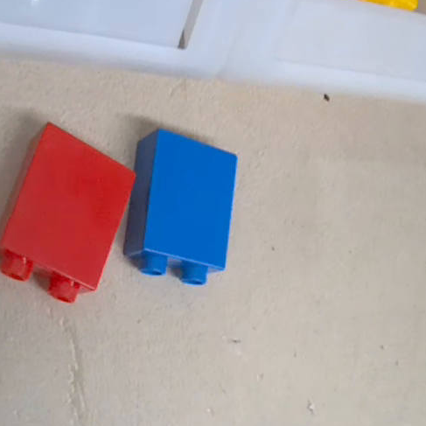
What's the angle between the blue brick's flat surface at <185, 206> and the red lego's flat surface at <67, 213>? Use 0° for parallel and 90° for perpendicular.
1°
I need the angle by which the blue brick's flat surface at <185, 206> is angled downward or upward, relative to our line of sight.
13° upward
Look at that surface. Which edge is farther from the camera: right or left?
the right edge
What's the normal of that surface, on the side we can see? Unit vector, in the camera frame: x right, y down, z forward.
(0.51, -0.18, -0.84)
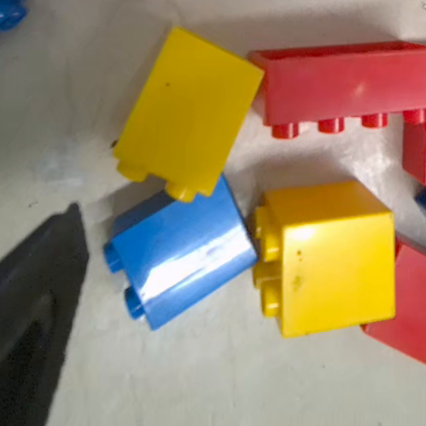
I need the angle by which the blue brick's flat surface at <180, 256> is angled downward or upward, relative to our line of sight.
23° downward
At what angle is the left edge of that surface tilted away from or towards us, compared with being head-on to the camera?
2° towards us
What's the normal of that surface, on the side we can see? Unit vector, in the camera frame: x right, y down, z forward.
(0.08, 0.34, -0.94)
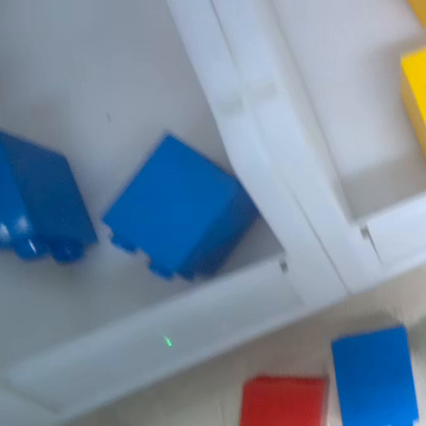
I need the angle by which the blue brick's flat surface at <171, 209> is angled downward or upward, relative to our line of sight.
10° upward
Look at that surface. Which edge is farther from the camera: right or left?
the left edge
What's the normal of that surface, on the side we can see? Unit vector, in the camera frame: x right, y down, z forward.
(-0.41, -0.16, -0.90)
